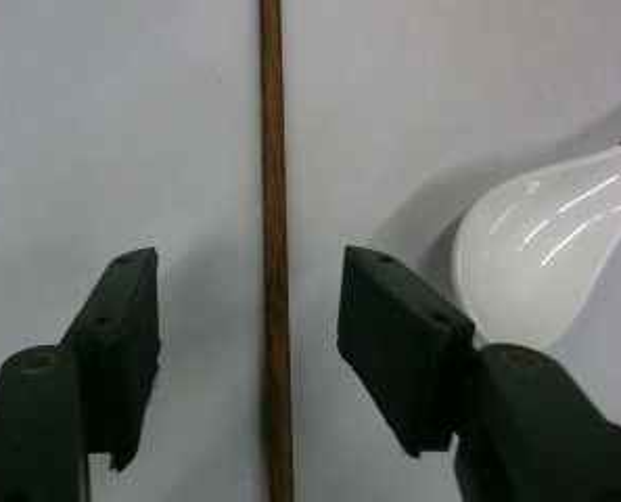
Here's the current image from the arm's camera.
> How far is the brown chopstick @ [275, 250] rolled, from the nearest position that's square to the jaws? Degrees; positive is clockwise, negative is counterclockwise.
-1
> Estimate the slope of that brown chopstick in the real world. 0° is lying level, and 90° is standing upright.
0 degrees
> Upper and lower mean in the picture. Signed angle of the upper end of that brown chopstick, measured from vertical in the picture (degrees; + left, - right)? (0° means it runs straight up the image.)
1
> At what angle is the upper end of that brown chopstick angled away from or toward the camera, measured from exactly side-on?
3 degrees toward
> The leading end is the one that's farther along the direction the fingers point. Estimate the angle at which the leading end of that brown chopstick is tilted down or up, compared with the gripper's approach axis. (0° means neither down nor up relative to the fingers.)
75 degrees up
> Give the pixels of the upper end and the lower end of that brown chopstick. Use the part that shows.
[270, 0] and [279, 501]
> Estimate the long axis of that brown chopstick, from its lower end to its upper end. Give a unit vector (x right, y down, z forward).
(-0.01, -1.00, -0.04)
